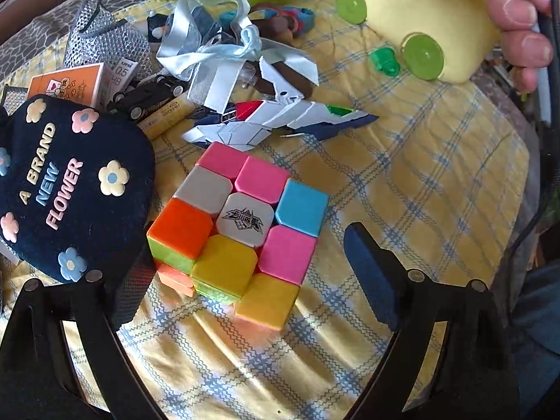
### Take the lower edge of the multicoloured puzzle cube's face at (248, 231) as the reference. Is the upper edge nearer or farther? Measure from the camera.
farther

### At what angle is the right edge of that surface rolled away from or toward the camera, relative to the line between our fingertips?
7 degrees away

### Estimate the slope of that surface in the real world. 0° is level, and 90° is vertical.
5 degrees

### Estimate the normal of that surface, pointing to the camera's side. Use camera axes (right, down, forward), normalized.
x=0.23, y=-0.34, z=-0.91

